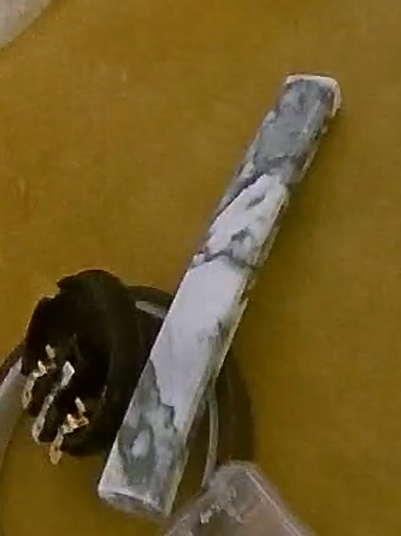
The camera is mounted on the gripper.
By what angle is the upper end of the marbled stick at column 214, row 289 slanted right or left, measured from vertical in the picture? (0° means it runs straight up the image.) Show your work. Ends: upper column 320, row 73; lower column 130, row 514
Result: 23 degrees right
